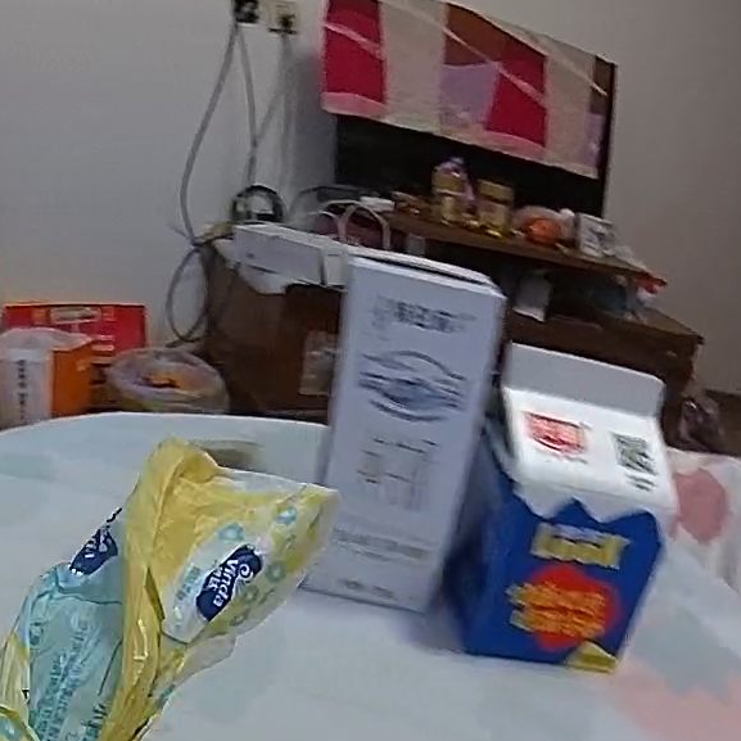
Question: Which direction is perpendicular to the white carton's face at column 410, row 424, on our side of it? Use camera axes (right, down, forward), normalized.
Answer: [0.02, 0.28, -0.96]

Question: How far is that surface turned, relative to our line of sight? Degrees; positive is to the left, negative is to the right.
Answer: -3

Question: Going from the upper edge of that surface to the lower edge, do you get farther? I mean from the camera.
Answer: Yes.

